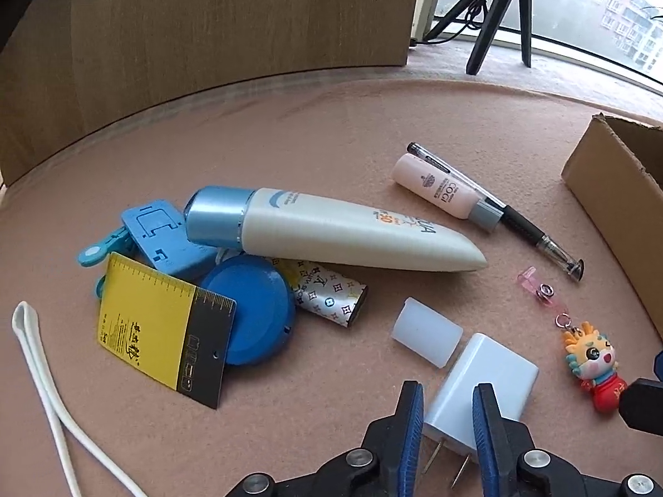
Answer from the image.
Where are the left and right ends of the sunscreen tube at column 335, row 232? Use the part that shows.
column 184, row 211 and column 487, row 261
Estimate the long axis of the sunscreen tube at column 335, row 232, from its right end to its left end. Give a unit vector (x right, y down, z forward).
(-0.99, -0.16, -0.01)
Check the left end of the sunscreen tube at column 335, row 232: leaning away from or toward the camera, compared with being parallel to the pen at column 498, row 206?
Toward the camera
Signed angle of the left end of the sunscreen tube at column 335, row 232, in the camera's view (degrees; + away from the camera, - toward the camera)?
-1
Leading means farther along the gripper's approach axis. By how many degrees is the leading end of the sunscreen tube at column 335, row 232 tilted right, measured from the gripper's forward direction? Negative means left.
72
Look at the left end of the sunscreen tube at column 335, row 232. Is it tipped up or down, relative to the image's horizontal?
Up
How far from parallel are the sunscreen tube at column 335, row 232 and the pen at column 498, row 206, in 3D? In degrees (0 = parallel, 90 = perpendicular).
45 degrees
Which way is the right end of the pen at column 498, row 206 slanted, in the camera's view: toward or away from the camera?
Toward the camera
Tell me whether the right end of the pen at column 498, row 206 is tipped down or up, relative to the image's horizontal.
Down
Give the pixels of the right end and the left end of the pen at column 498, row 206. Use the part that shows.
column 582, row 276 and column 410, row 142
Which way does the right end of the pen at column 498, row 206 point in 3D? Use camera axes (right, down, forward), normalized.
(0.62, 0.61, -0.49)
